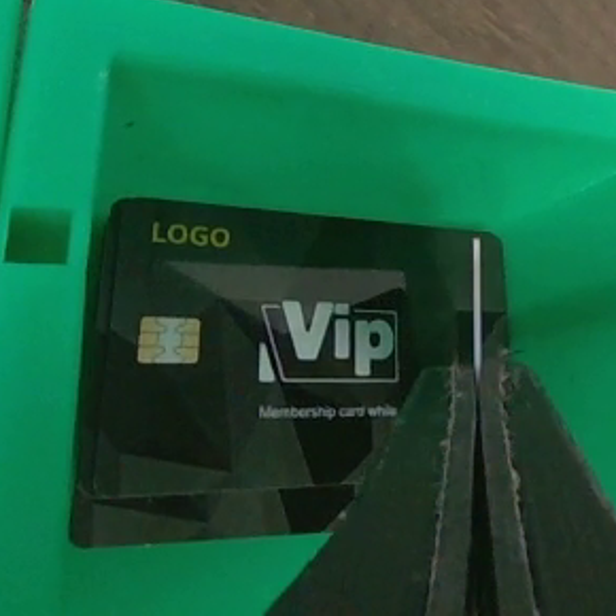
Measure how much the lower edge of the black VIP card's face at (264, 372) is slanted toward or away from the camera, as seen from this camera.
4 deg toward

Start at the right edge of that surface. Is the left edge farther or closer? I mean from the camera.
closer

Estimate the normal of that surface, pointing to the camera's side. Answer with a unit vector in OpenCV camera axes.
[0.33, -0.13, -0.93]

